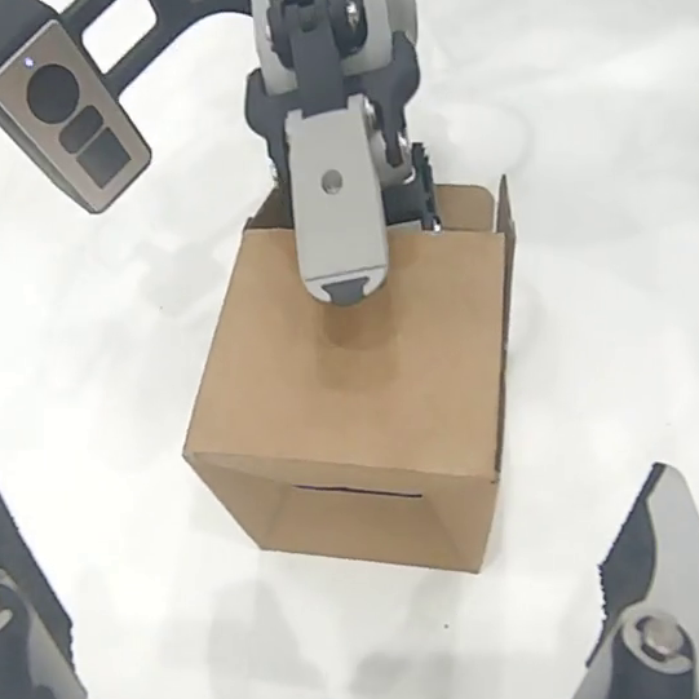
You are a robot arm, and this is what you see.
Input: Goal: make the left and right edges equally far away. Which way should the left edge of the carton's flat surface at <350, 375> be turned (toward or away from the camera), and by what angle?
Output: Turn it 7 degrees toward the camera.
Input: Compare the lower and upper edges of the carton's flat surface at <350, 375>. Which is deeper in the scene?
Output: The upper edge.
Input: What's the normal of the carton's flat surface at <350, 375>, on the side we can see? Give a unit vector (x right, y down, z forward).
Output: x=-0.11, y=-0.56, z=-0.82
